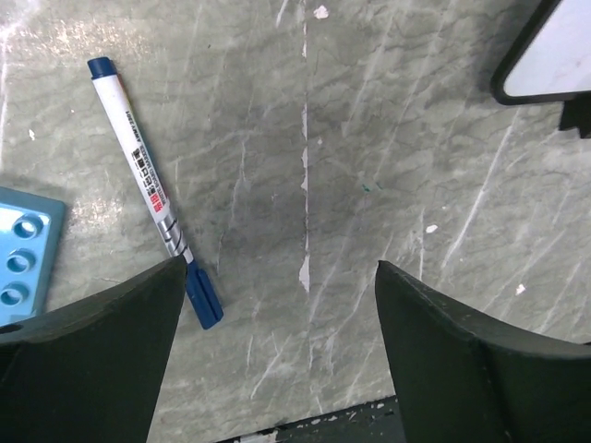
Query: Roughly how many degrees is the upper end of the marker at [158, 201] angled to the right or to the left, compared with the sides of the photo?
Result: 25° left
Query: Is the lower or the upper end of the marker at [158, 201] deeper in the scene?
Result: Lower
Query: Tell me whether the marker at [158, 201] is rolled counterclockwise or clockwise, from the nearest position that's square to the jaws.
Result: CCW
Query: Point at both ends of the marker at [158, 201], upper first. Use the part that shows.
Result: [92, 59] and [217, 323]
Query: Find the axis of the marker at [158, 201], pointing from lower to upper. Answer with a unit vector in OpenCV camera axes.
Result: (-0.29, -0.88, -0.36)
